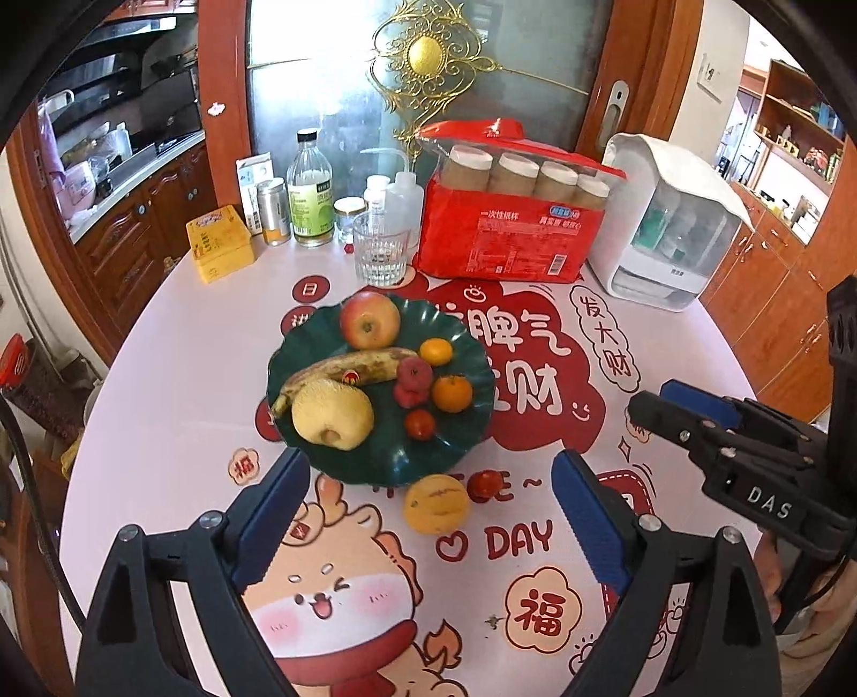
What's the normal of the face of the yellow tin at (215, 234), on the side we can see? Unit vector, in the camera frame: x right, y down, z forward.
x=0.12, y=-0.64, z=-0.76
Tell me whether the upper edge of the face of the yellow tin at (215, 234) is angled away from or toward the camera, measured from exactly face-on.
away from the camera
